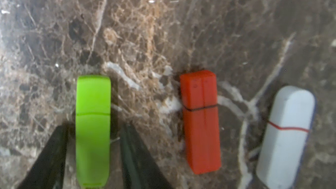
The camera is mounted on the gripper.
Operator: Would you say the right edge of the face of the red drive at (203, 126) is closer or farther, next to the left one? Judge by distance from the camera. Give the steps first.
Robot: Normal (right, down, forward): x=0.38, y=0.41, z=-0.83
Result: farther
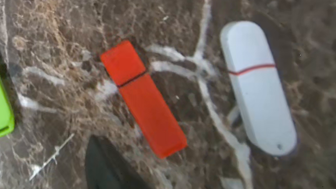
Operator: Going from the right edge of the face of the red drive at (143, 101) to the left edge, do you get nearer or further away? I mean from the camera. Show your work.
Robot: Normal (right, down, forward): x=0.36, y=0.24, z=-0.90
Result: nearer
